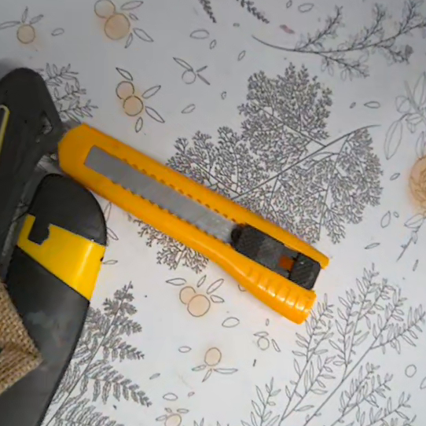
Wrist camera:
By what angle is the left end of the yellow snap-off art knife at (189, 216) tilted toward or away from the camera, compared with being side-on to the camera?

toward the camera by 6 degrees

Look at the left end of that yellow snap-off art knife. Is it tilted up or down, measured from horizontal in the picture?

up

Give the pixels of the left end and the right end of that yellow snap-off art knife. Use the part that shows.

(60, 139) and (320, 294)

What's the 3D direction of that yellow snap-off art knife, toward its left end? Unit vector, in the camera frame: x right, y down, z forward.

[-0.86, -0.49, -0.13]

